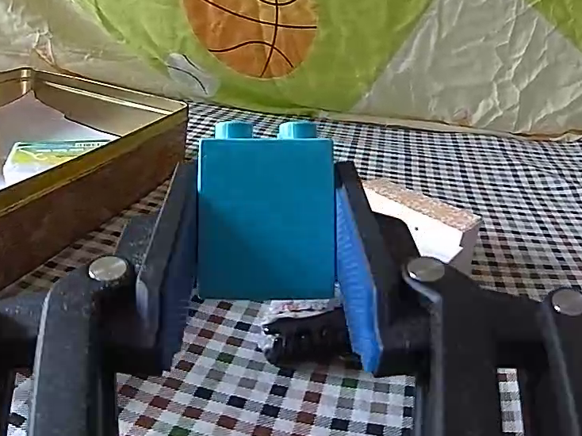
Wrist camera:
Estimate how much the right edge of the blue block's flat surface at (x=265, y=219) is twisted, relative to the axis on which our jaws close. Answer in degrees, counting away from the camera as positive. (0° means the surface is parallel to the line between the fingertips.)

-2

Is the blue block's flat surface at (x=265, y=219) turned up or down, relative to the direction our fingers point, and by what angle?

up by 29 deg

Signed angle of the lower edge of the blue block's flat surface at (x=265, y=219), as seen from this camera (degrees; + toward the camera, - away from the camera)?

-6

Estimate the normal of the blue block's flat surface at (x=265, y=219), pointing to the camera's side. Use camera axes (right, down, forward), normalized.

[0.03, 0.10, -1.00]

